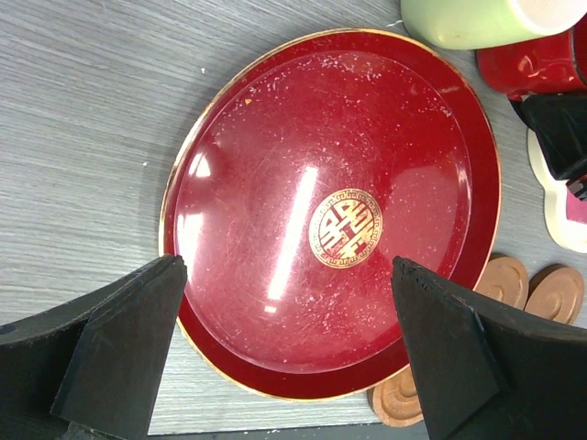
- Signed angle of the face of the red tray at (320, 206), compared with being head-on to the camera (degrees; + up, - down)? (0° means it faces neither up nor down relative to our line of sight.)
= -14
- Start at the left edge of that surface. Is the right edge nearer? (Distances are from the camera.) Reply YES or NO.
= NO
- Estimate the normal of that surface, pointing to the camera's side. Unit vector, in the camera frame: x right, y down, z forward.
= x=0.36, y=0.25, z=-0.90
